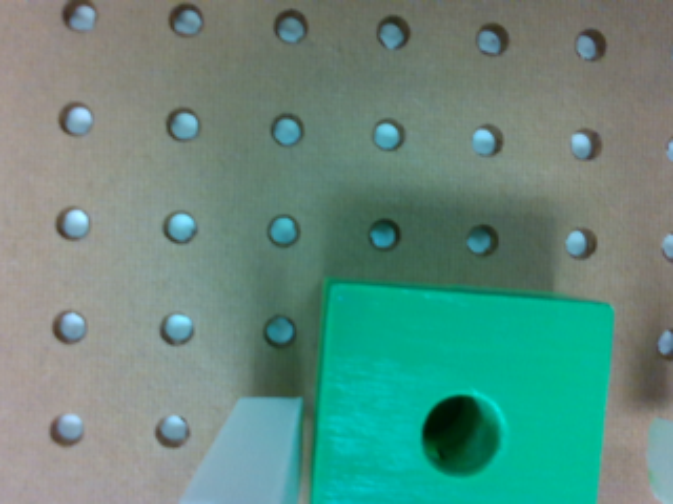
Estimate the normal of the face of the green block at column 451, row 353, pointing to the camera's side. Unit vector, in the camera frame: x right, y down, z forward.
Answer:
(0.03, 0.03, -1.00)
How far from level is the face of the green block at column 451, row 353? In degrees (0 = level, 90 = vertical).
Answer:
2°.
